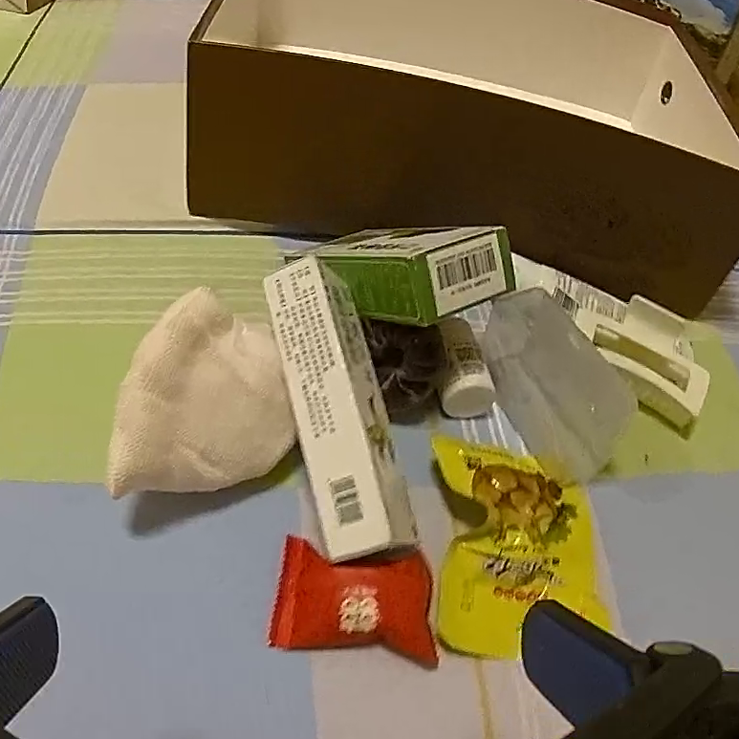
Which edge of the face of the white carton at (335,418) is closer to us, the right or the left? Right.
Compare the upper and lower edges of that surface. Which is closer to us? Lower.
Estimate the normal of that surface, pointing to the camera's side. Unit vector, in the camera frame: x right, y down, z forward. x=-0.27, y=-0.27, z=-0.92
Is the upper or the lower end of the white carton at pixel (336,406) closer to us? Lower.
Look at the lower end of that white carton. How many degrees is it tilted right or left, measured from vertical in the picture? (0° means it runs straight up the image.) Right by 13 degrees.
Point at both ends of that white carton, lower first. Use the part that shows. (370,555) and (300,259)
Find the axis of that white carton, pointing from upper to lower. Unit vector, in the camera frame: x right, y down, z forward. x=0.23, y=0.91, z=-0.34
